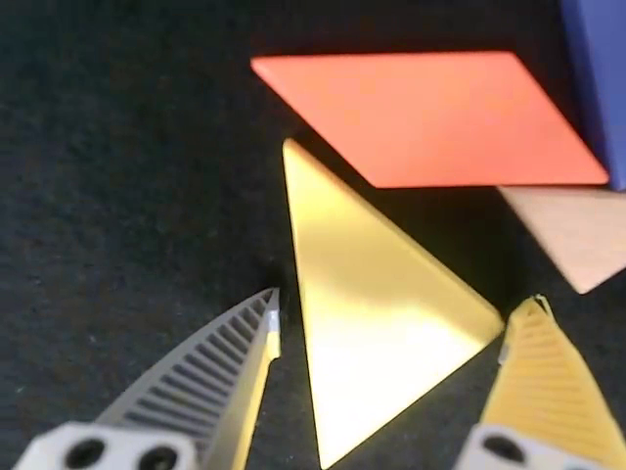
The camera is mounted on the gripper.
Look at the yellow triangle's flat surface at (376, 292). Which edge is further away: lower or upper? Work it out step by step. Normal (right, down, forward): [0.00, 0.37, -0.93]
Result: lower
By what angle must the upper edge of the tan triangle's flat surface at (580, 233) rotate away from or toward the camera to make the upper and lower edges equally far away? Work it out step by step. Normal (right, down, forward): [-0.06, 0.46, -0.89]
Result: turn it away from the camera by 30°
